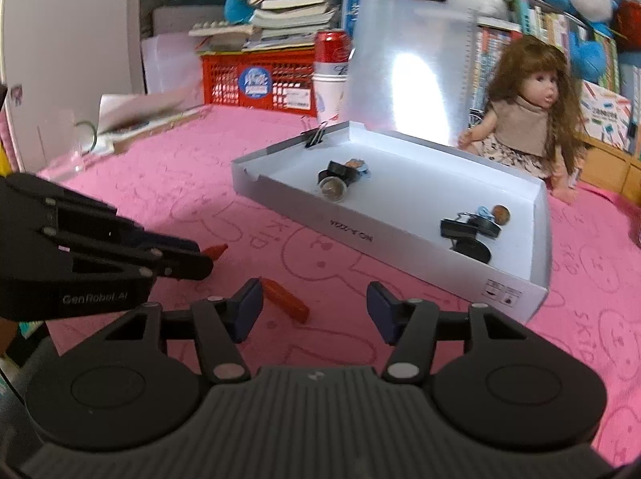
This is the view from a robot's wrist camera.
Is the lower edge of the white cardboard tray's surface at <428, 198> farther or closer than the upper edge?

Closer.

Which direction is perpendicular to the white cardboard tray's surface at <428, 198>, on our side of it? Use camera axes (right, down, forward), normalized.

x=0.02, y=-0.78, z=-0.62

